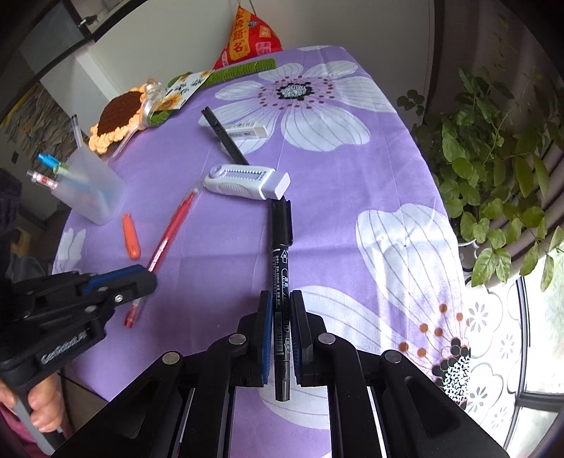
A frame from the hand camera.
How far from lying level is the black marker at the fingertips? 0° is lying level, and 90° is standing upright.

1 degree

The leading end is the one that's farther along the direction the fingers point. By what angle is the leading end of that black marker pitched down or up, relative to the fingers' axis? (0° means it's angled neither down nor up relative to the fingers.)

50 degrees up

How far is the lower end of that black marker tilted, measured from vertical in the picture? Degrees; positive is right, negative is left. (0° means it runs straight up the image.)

0

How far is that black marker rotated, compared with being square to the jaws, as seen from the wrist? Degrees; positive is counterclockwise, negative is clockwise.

0

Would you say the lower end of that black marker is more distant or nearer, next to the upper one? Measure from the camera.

nearer

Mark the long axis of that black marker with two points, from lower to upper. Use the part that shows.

[282, 401] and [281, 196]

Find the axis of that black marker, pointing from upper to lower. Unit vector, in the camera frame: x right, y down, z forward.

[0.01, 0.88, -0.47]

